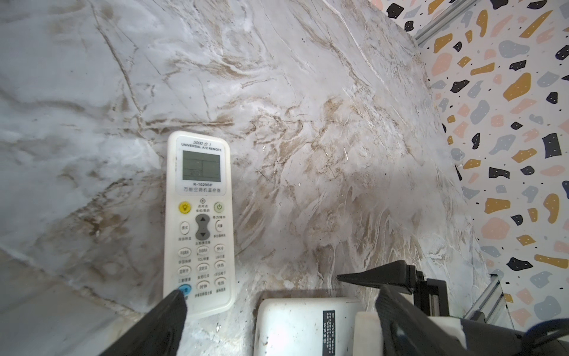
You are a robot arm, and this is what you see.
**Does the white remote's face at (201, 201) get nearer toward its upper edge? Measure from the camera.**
No

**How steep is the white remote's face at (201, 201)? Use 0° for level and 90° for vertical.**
1°

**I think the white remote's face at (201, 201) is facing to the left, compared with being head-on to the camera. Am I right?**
No

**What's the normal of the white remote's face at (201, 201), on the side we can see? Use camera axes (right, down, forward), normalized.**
(0.57, -0.27, -0.78)

